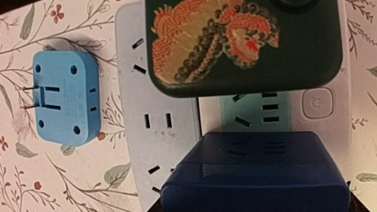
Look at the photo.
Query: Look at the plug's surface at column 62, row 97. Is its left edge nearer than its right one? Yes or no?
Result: No.
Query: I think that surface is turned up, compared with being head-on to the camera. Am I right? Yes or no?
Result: No.
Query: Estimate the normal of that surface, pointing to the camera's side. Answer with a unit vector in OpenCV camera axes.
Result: [-0.25, 0.17, -0.95]
